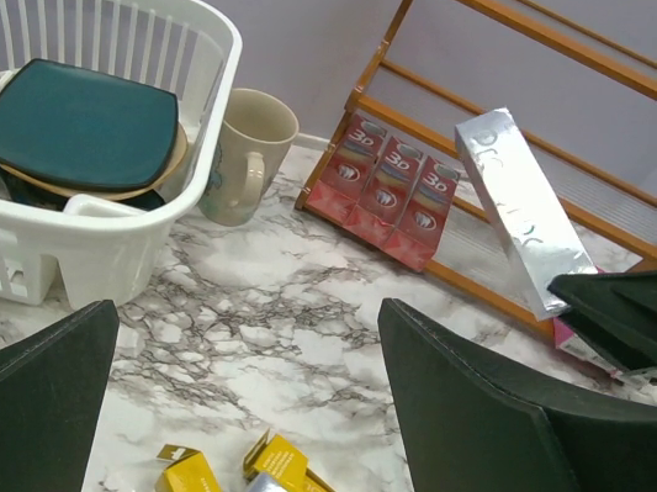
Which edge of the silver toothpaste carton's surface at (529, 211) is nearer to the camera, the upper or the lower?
lower

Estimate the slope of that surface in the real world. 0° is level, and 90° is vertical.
39°

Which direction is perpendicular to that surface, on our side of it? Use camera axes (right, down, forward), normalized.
[-0.12, -0.28, -0.95]

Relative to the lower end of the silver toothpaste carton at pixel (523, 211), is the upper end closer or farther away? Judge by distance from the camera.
farther away

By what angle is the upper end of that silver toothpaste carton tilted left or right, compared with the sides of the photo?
26° left

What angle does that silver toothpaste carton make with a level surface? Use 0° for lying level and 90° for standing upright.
15°

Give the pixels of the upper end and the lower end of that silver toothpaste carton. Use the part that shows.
(477, 115) and (571, 311)

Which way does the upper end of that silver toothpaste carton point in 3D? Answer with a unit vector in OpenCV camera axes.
[-0.29, -0.91, 0.30]

